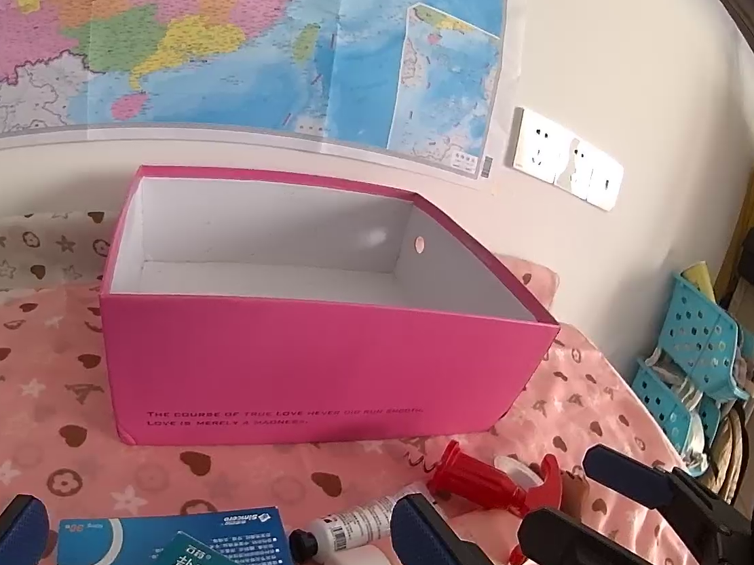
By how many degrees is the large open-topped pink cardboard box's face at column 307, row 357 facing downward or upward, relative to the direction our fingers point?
28 degrees downward
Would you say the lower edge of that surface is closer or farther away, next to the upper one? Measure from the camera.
farther away
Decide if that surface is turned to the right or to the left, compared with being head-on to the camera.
to the right
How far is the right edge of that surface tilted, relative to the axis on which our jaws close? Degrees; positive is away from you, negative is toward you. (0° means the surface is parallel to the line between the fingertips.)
4
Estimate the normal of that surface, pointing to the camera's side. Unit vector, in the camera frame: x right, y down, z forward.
(0.36, 0.51, -0.78)
